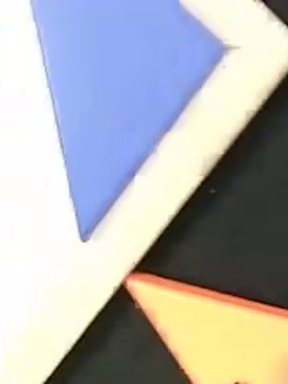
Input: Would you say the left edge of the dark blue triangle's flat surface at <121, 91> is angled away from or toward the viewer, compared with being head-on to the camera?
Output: Away.
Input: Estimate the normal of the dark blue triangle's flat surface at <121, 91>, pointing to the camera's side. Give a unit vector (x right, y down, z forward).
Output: [-0.15, 0.11, -0.98]
